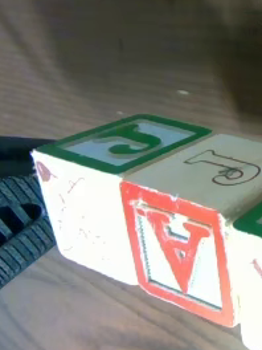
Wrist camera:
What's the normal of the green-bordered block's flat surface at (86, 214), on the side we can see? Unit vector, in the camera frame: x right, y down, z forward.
(-0.78, 0.35, -0.51)

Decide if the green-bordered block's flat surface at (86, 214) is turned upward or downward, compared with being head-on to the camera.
Downward

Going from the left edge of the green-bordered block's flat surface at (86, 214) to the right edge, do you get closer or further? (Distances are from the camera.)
Closer

